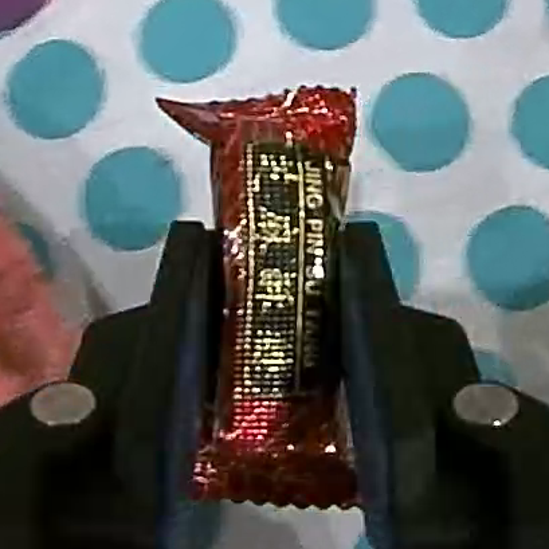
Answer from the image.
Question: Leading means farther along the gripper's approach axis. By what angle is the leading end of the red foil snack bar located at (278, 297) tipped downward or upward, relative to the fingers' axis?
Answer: Up by 52°.

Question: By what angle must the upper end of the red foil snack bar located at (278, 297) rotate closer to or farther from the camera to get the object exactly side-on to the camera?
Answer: Turn it closer to the camera by 4°.

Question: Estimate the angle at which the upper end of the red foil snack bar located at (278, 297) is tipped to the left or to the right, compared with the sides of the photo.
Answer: Right by 2°.

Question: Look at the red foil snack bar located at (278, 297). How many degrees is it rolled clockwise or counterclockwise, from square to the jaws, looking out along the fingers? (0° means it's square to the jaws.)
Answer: CW by 3°.

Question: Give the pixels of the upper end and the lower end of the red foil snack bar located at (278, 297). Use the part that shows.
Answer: (286, 87) and (269, 506)

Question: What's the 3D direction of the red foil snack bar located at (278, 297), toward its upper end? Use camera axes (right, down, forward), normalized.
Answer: [0.04, -1.00, 0.09]

